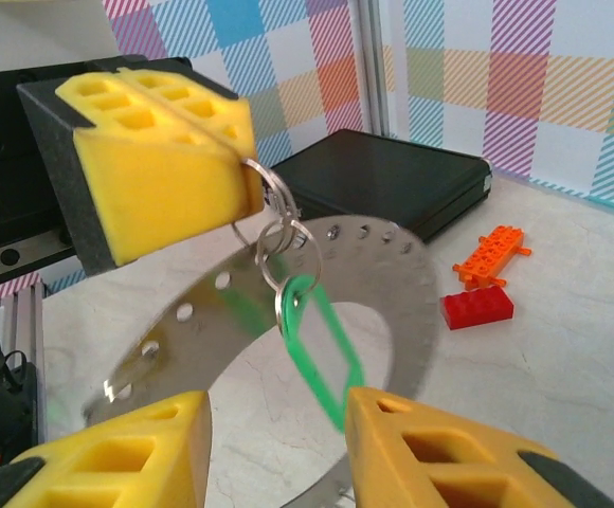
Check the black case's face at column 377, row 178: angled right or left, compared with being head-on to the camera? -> left
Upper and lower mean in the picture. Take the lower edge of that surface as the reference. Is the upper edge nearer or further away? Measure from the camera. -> further away
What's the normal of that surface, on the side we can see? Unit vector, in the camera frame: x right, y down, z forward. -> (-0.19, -0.78, -0.60)
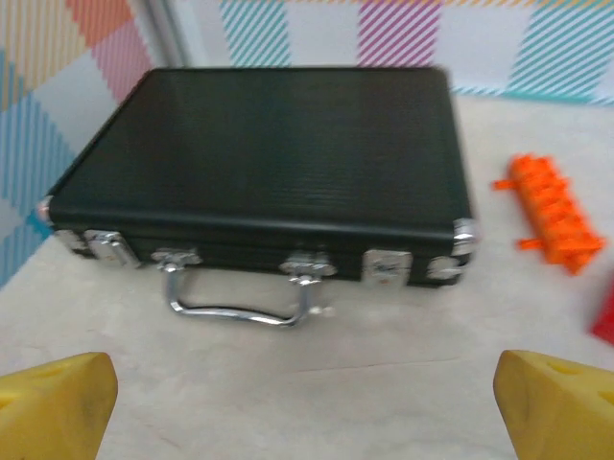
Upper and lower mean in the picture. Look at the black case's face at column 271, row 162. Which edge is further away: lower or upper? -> the upper edge
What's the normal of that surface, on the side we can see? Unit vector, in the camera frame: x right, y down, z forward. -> (-0.07, -0.64, -0.77)
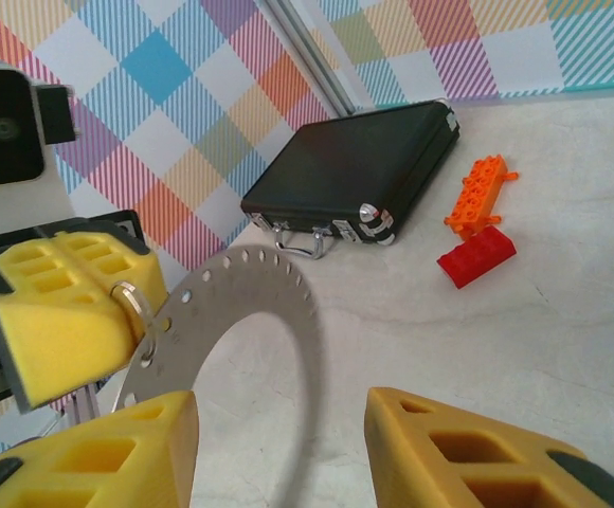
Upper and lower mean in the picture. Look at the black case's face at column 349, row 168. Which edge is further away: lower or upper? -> the upper edge
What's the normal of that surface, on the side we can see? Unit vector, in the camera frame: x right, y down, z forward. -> (-0.54, -0.62, -0.56)
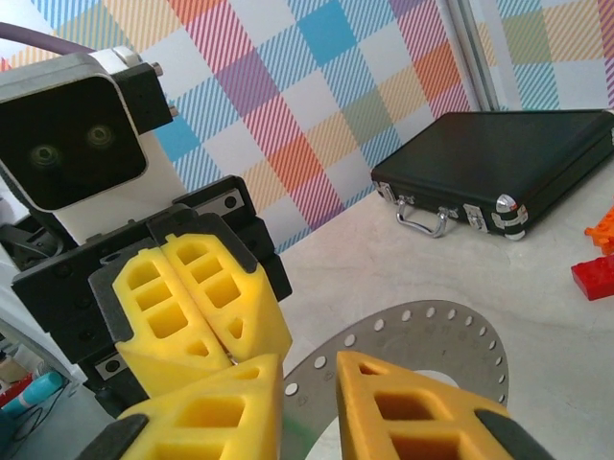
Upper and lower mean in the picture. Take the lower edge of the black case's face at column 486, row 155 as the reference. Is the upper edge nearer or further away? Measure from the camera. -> further away
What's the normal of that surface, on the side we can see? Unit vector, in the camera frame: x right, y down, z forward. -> (-0.48, -0.75, -0.45)
